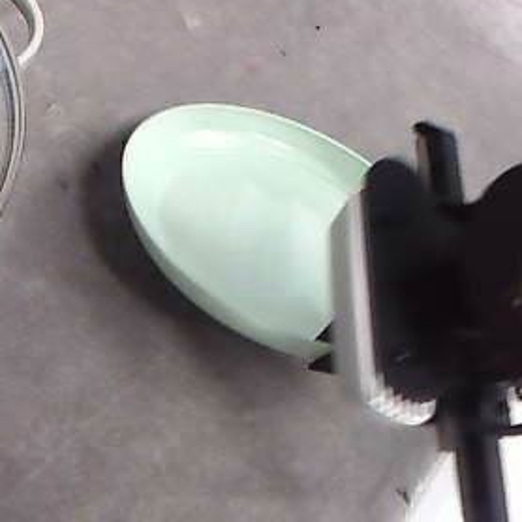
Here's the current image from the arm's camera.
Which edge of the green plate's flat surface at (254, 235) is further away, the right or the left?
right
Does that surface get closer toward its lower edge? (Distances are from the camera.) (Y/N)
Y
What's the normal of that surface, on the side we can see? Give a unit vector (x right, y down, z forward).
x=0.42, y=-0.48, z=-0.77
